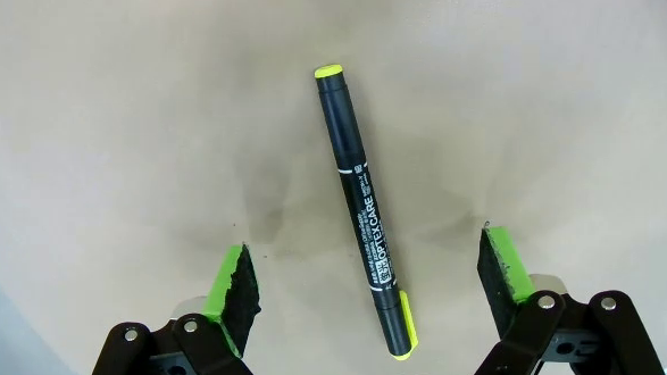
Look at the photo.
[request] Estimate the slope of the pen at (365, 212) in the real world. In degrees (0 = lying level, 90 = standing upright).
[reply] 1°
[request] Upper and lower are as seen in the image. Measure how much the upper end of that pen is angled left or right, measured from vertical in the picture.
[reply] Left by 15°
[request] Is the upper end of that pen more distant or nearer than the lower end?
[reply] Nearer
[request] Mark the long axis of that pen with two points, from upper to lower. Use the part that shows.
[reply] (326, 65) and (404, 359)
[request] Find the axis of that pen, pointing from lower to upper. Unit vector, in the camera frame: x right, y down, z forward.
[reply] [-0.26, -0.88, -0.40]
